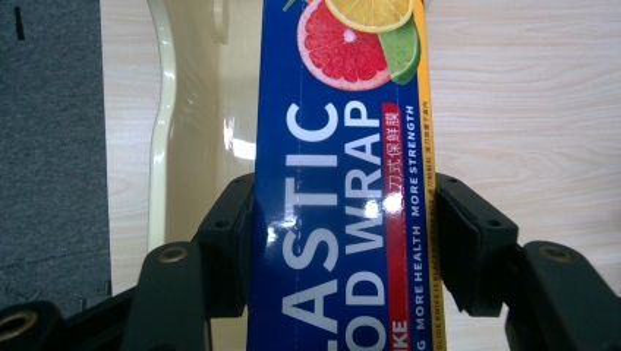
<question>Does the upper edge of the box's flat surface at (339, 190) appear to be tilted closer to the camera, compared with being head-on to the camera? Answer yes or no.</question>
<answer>no</answer>
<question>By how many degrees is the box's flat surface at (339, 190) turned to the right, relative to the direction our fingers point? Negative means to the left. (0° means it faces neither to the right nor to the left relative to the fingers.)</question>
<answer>1</answer>
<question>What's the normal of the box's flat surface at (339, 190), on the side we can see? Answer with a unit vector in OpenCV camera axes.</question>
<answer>(0.02, -0.21, -0.98)</answer>
